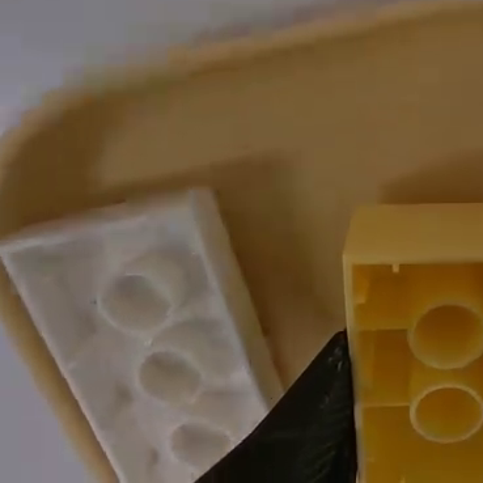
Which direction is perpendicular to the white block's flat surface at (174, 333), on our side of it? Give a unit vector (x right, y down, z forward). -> x=-0.22, y=0.41, z=-0.88
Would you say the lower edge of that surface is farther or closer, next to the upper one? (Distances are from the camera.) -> Farther.
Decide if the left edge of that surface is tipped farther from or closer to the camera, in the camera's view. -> Farther from the camera.
